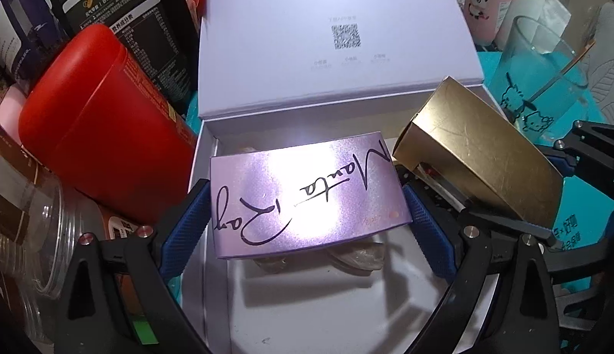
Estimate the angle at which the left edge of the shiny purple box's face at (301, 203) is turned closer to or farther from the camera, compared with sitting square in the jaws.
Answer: 0°
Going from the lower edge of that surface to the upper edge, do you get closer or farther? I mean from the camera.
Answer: farther
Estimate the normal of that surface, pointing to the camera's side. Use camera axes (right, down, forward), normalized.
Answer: x=0.02, y=-0.33, z=-0.94
